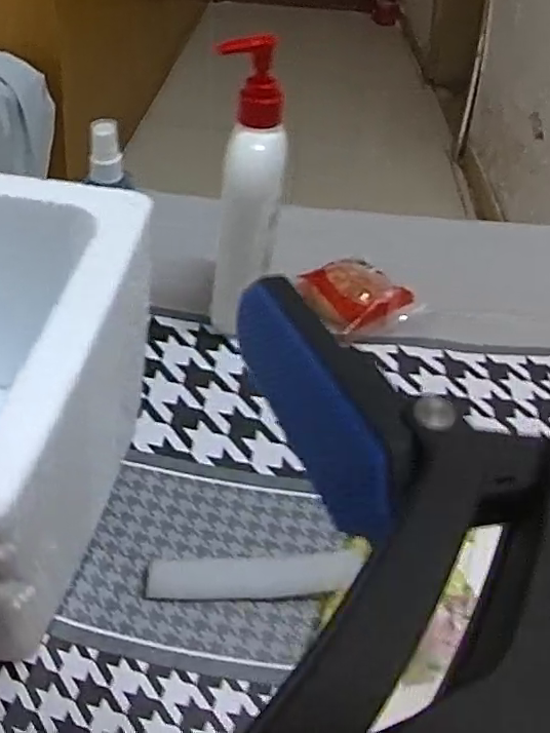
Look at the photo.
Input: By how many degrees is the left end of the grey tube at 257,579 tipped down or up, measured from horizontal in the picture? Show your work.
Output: Ends: left 146,581; right 367,566
Result: Down by 4 degrees
